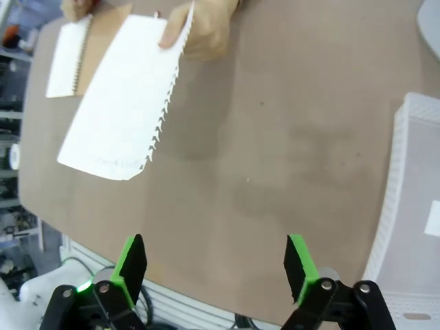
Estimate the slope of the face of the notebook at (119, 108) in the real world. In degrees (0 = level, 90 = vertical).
26°

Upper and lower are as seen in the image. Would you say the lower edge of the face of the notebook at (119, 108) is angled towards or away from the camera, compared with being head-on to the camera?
Towards

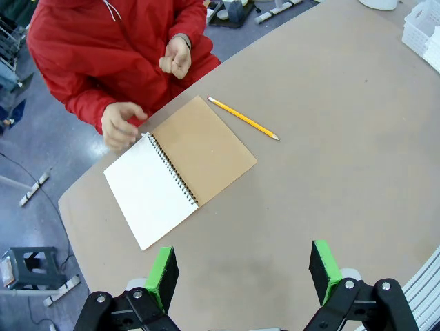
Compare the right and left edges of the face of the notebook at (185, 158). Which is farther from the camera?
Left

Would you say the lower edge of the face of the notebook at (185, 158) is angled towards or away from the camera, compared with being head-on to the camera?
Towards

